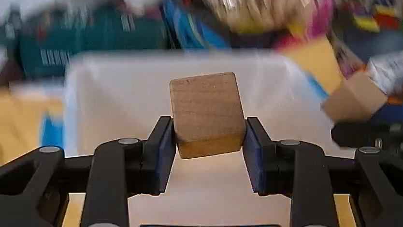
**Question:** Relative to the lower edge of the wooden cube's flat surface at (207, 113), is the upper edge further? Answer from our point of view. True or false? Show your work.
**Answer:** Normal (right, down, forward): (-0.04, -0.47, -0.88)
Result: true

